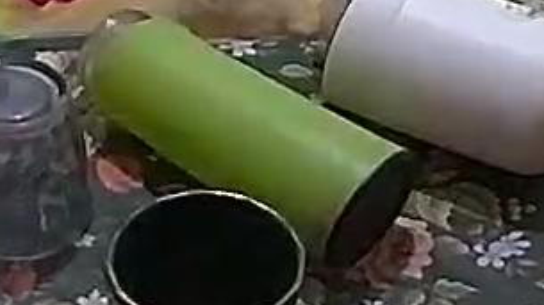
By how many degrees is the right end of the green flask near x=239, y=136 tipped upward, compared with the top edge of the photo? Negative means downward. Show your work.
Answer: Ends: right x=395, y=220; left x=87, y=43
Result: -30
